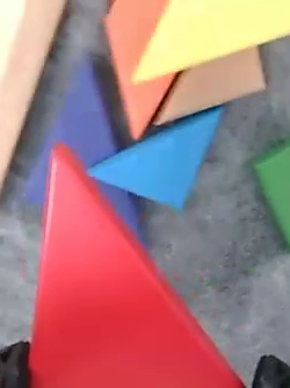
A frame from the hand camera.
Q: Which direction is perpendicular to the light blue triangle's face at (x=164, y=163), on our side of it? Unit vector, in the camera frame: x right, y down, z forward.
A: x=0.32, y=0.15, z=-0.93
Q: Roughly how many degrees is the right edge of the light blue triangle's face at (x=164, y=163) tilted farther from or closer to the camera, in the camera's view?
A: 21° farther.
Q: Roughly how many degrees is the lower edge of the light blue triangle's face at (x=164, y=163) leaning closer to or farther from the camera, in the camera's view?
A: 6° farther.
